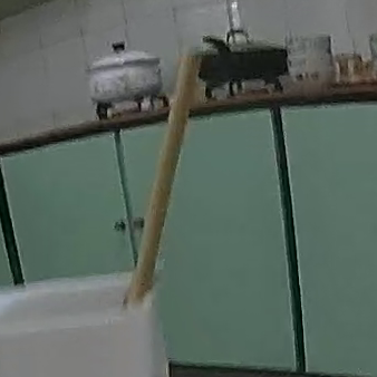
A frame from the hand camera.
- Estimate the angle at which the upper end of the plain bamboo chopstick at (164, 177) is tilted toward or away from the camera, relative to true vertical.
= 4 deg away
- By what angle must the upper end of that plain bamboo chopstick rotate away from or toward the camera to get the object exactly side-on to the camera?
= Turn it 1 deg toward the camera
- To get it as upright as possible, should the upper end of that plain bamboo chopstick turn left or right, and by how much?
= Turn it 21 deg left
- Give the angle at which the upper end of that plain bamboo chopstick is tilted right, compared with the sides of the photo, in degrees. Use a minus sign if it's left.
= 13
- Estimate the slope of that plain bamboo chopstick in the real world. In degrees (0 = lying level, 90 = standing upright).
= 69 deg
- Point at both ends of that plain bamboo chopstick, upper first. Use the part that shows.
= (194, 51) and (136, 305)
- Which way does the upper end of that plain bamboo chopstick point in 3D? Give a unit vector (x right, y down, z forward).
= (0.22, -0.98, 0.00)
